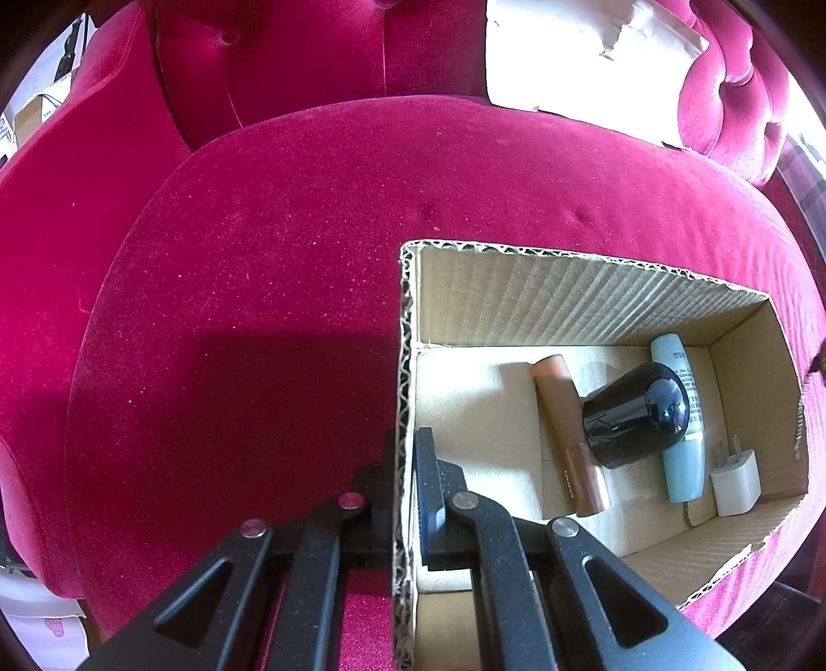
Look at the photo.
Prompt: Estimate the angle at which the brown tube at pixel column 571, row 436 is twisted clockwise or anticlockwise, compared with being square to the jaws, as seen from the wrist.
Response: 16° anticlockwise

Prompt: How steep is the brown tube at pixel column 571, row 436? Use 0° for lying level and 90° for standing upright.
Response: 3°

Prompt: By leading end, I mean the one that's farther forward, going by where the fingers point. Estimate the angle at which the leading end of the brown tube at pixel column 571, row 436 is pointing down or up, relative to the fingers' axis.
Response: 49° up

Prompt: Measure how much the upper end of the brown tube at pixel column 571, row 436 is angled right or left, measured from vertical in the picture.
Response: 18° left

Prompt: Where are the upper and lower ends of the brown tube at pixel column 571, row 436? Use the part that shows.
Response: column 543, row 359 and column 593, row 514

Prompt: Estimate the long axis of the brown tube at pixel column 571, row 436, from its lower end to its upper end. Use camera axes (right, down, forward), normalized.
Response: (-0.22, -0.85, 0.47)

